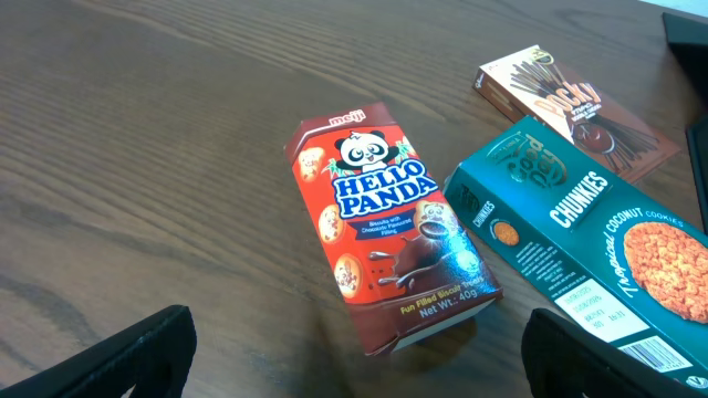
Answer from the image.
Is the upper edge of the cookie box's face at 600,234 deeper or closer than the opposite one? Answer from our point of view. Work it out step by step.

Normal (right, down, forward): (0.08, -0.56, -0.82)
Result: Deeper

